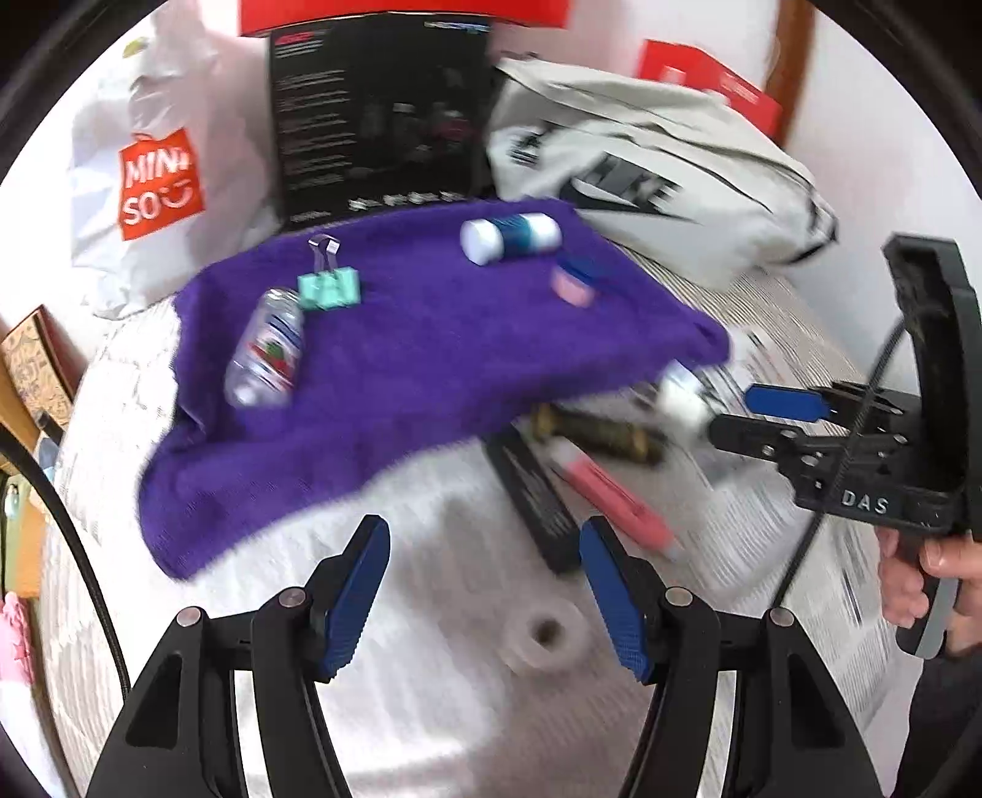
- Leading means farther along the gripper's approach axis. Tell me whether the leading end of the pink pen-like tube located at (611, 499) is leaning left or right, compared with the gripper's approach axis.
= Left.
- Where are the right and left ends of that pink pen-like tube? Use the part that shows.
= (675, 555) and (546, 443)
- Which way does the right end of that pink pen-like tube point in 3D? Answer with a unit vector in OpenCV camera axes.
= [0.71, 0.60, -0.38]
